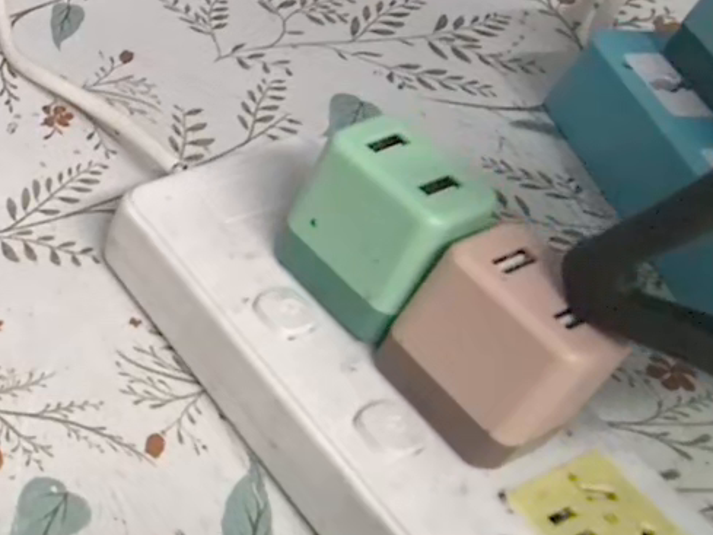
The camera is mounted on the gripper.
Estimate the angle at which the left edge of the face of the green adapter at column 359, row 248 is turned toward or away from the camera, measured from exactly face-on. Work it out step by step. Normal (right, down, forward): (-0.66, 0.30, -0.69)
Result: 43 deg away.
